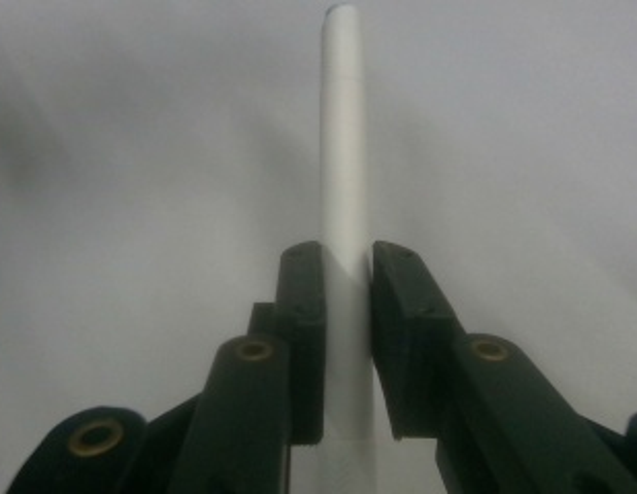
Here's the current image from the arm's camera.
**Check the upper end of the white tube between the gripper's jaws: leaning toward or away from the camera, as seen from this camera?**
away

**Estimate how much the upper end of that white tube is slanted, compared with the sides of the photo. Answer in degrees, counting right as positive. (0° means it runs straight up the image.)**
-1

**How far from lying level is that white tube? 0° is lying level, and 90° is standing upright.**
11°

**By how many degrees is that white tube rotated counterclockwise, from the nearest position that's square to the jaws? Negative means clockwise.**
0

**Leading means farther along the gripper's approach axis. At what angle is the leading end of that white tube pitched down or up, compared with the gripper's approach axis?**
up by 56°

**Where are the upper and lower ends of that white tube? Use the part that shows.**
(339, 5) and (350, 493)

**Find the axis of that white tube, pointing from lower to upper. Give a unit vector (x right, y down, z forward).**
(-0.01, -0.96, 0.27)

